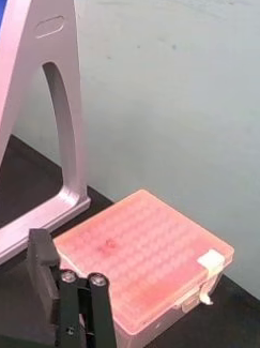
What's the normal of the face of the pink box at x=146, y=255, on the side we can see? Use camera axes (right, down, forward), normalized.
[0.19, -0.76, -0.62]
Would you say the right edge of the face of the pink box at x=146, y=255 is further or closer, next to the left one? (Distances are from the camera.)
Further.
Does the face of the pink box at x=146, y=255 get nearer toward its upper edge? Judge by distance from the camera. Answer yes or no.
No.
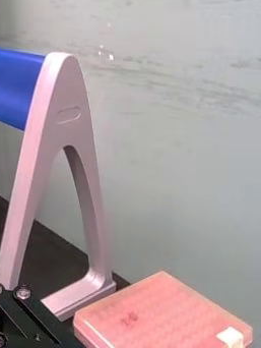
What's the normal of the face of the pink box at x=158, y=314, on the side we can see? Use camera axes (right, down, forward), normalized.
[0.09, -0.90, -0.42]
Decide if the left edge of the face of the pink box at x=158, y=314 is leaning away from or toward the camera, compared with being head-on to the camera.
Toward.
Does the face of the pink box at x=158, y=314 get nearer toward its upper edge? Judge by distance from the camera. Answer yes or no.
No.
